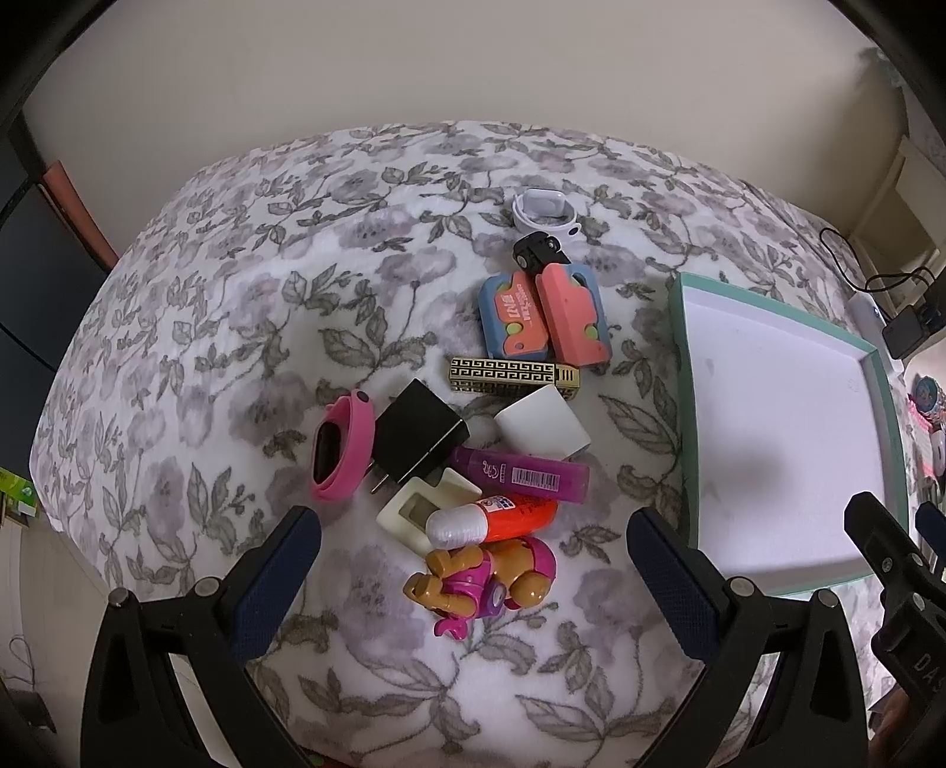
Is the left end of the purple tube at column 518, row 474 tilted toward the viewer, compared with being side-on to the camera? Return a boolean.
false
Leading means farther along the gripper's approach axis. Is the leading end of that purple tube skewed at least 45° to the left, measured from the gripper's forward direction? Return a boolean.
true
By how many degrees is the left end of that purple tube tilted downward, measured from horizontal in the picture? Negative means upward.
-11
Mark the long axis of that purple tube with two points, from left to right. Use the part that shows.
column 449, row 461 and column 587, row 487
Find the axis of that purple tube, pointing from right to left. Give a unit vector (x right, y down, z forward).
(-0.81, -0.03, 0.59)
